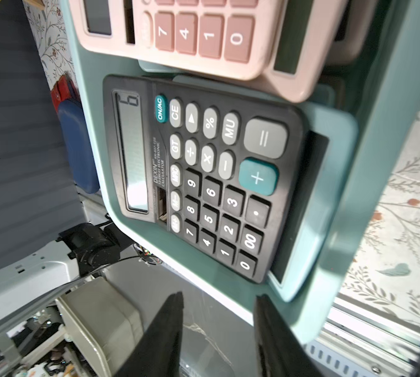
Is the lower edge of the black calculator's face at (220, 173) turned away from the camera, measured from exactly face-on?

yes

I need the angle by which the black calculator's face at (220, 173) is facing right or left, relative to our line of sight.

36° left

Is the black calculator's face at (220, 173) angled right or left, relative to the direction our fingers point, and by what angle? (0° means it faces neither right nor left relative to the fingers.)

34° left

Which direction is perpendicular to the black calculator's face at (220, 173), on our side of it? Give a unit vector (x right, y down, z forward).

x=-0.60, y=0.34, z=-0.73

